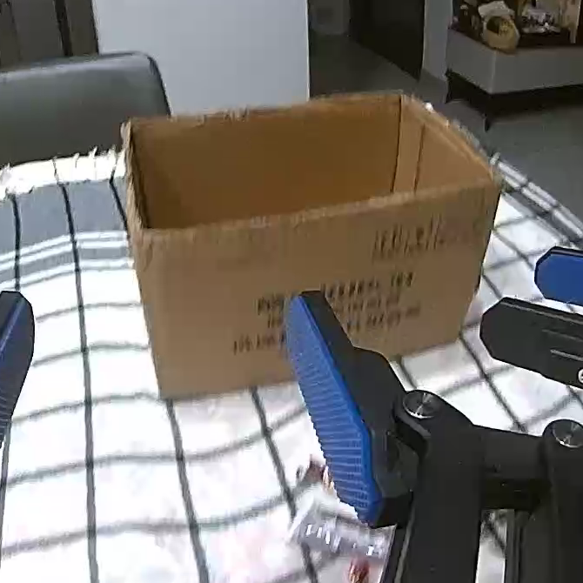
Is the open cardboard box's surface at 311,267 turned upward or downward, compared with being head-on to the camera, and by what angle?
43 deg down
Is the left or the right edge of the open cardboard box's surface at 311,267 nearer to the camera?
left
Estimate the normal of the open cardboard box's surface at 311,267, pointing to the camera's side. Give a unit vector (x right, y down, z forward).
x=0.26, y=0.68, z=-0.69
